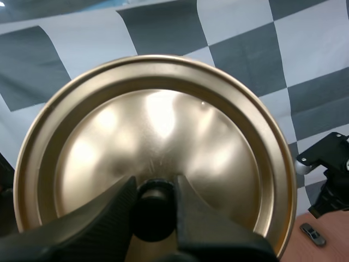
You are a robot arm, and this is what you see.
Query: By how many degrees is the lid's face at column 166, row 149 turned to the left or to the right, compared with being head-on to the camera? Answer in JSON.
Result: {"direction": "left", "degrees": 2}
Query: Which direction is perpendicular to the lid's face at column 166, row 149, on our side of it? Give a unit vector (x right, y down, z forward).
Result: x=-0.01, y=-0.03, z=-1.00
